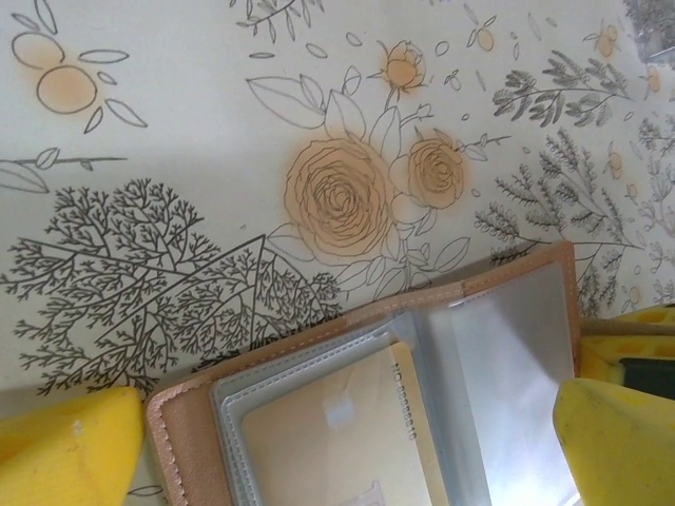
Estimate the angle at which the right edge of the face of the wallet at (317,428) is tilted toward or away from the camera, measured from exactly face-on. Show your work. Normal (right, down, forward): x=0.45, y=-0.06, z=-0.89
Result: 26 deg away from the camera.
